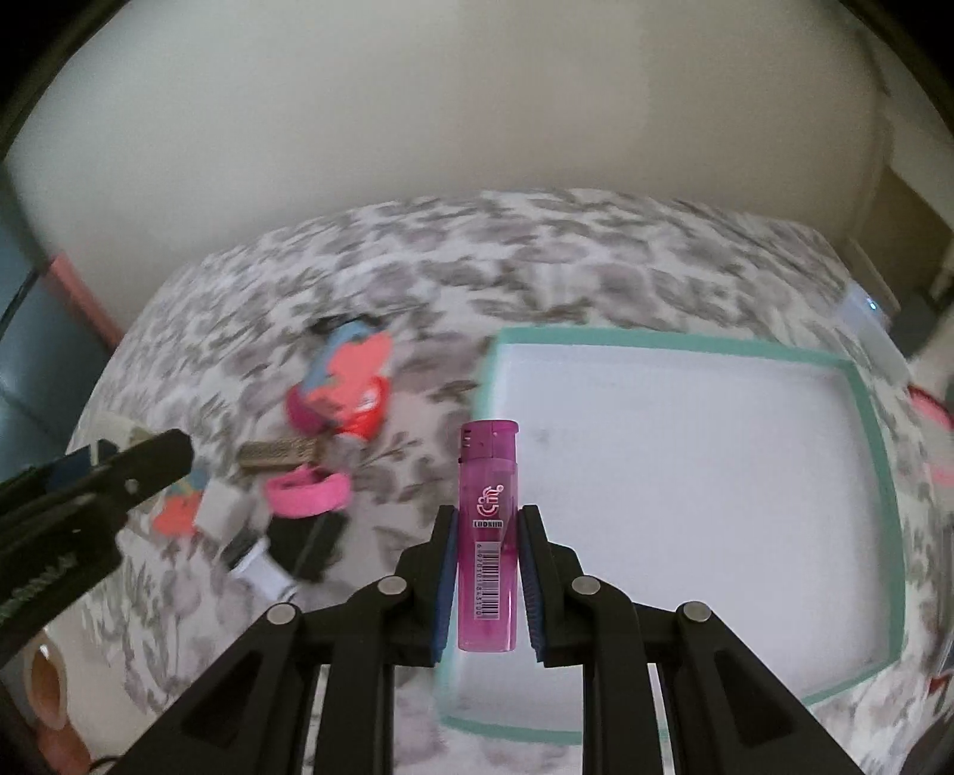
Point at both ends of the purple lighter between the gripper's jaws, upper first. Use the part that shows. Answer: (486, 419) and (487, 653)
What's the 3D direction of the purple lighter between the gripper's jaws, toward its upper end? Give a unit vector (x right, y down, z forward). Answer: [0.00, -0.92, 0.40]
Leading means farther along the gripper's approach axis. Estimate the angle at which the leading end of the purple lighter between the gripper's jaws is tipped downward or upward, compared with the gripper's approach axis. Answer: 57 deg upward
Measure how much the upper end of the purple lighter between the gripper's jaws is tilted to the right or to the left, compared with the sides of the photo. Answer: 0 deg
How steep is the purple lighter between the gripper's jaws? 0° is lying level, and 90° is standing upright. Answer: 11 deg
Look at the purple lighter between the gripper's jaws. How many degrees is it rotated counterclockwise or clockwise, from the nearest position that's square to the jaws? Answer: 0 deg
